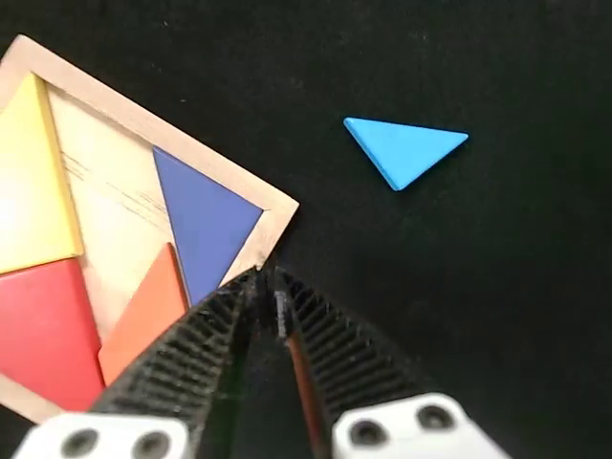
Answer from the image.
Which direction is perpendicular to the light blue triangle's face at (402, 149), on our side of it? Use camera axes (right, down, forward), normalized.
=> (0.06, -0.06, -1.00)
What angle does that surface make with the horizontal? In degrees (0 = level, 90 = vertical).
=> 4 deg
